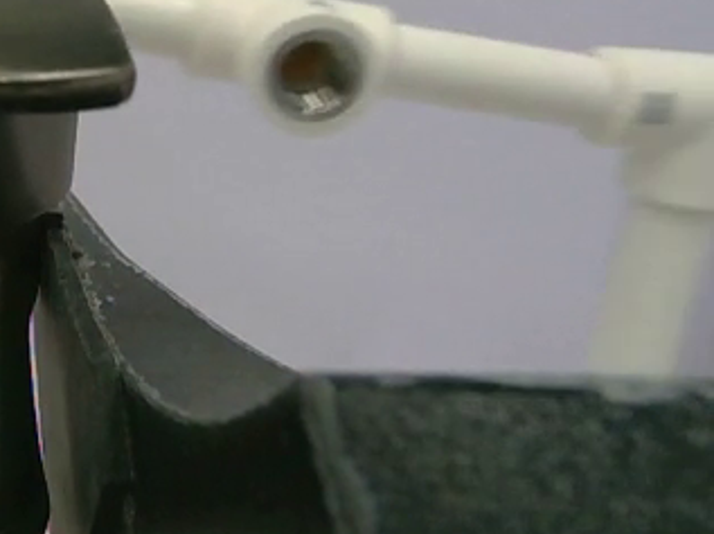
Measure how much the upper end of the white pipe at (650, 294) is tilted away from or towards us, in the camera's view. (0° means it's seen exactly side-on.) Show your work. Ends: upper (677, 205); lower (624, 384)
Axis, lower to upper (right, down, forward): [0.21, -0.91, -0.37]
Result: towards us by 19 degrees
